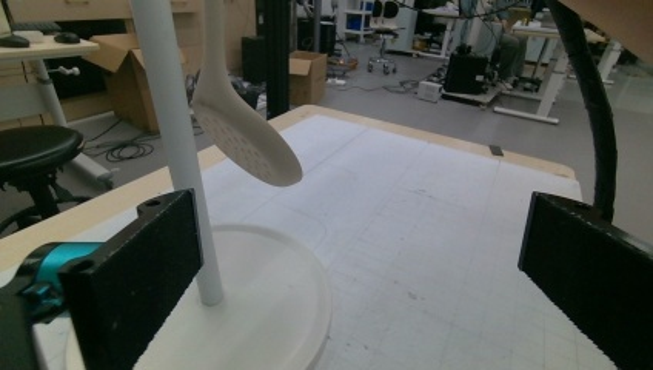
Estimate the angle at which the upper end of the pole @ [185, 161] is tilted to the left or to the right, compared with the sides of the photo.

15° to the left.

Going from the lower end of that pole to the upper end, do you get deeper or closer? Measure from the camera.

Closer.

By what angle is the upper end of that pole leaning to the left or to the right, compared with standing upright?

4° to the left.

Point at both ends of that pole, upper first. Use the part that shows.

[144, 0] and [222, 302]

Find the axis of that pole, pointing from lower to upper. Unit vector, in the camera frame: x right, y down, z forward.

(0.00, -0.83, -0.55)

